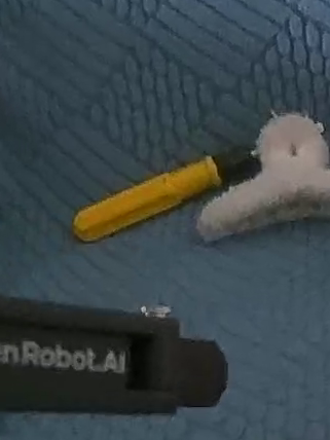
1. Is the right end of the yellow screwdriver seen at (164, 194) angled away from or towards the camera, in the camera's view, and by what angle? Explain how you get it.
Ends: right (258, 155); left (72, 233)
Axis, left to right (right, down, forward): (0.92, -0.38, -0.12)
Result: 6° towards
